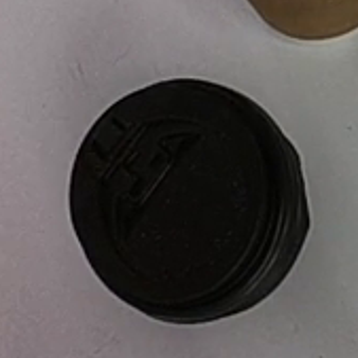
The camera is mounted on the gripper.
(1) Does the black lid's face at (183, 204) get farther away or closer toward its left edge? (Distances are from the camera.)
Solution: farther away
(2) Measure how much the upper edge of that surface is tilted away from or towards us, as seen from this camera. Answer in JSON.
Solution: {"direction": "away", "degrees": 6}
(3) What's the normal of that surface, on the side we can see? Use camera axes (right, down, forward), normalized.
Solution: [-0.34, -0.13, -0.93]
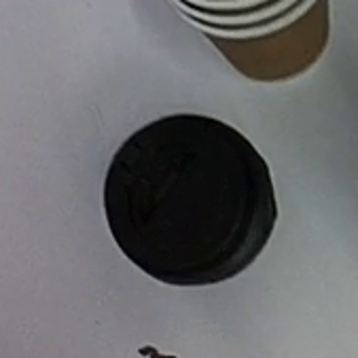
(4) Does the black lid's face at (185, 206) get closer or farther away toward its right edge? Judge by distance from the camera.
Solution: closer
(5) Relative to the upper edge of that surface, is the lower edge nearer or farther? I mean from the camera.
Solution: nearer
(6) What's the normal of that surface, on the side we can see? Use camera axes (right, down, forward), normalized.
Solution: [-0.34, -0.18, -0.92]
